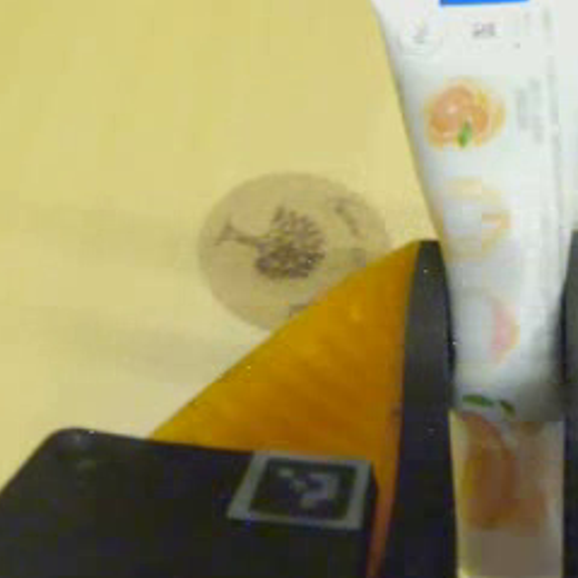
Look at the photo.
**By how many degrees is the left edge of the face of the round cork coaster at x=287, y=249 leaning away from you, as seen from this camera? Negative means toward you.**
1

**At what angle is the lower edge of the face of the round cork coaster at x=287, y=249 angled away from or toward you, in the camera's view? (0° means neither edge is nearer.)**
19 degrees toward

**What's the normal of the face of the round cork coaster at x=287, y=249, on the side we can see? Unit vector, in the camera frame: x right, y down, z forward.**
[-0.02, -0.27, -0.96]

